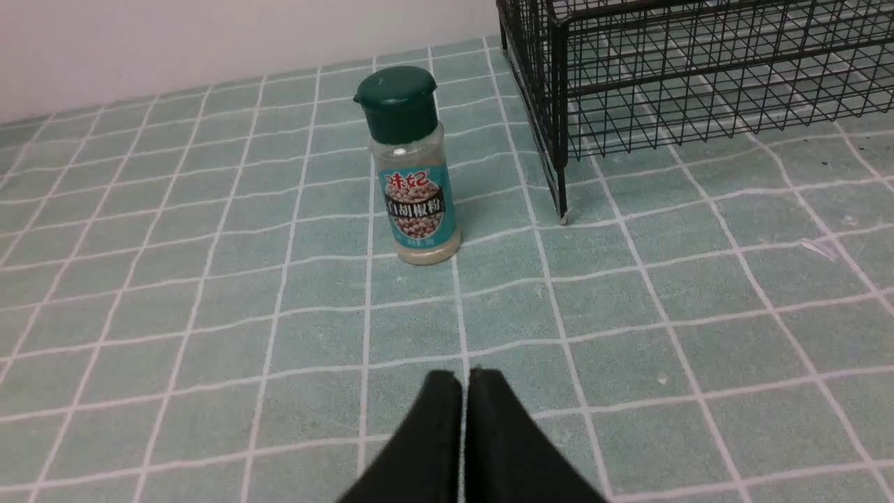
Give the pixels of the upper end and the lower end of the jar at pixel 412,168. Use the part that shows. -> 393,67 and 430,264
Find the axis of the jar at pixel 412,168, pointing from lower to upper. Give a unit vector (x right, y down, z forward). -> x=-0.12, y=-0.74, z=-0.66
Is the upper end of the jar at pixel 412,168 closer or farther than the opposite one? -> closer
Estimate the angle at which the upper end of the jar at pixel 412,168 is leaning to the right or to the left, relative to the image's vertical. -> 11° left
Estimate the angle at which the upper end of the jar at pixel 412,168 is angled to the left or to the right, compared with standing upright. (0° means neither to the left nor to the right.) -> 0°
